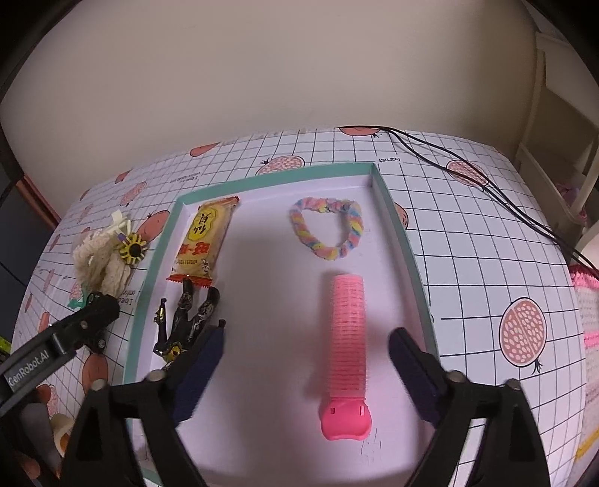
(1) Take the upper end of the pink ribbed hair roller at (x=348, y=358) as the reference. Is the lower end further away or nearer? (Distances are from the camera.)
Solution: nearer
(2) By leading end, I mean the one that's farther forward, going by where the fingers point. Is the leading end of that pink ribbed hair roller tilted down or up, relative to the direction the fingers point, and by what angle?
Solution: up by 41 degrees
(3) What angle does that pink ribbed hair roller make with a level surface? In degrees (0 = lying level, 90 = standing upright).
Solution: 2 degrees
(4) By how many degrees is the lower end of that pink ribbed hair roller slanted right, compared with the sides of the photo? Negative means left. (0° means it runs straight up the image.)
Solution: -2
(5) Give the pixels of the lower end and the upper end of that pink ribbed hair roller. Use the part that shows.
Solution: (x=343, y=440) and (x=349, y=274)
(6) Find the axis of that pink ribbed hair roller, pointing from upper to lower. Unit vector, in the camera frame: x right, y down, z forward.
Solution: x=-0.11, y=0.77, z=-0.63
